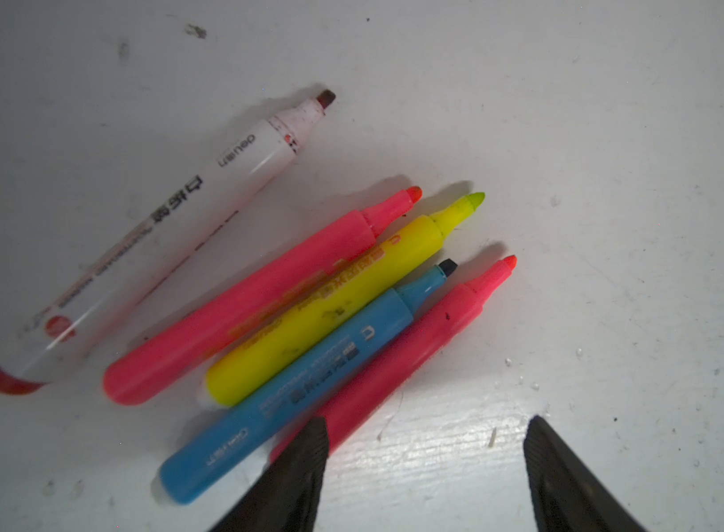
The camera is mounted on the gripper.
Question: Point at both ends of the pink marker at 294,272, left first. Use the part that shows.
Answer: 106,394 and 420,189

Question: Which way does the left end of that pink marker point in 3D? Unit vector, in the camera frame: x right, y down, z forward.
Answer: [-0.84, 0.54, -0.03]

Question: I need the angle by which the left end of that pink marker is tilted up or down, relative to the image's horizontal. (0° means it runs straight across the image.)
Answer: Down by 33 degrees

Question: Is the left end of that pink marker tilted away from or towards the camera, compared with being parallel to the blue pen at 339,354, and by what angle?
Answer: 0 degrees

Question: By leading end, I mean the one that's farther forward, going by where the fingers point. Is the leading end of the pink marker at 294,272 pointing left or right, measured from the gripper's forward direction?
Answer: Right

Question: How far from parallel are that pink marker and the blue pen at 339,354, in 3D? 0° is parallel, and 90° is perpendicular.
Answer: 3 degrees

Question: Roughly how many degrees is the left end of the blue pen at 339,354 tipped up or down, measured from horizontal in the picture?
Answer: Down by 39 degrees

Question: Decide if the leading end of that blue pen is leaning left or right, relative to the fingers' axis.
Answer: Right

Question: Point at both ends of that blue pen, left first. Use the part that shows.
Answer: 167,494 and 453,261

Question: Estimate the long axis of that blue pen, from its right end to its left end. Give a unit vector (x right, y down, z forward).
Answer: [-0.81, 0.59, -0.02]

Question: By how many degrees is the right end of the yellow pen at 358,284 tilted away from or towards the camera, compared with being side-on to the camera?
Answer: 0 degrees

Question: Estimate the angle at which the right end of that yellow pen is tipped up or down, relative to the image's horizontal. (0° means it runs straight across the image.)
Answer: Up by 37 degrees

